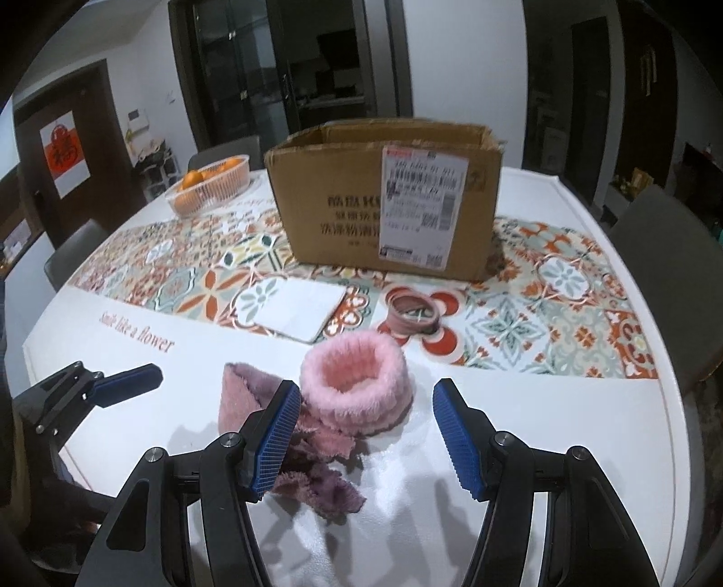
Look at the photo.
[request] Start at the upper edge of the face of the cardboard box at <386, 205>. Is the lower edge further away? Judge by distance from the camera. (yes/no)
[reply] yes
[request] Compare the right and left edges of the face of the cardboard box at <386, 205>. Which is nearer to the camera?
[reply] right
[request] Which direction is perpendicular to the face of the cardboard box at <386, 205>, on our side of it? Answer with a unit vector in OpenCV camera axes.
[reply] [-0.29, 0.69, -0.67]
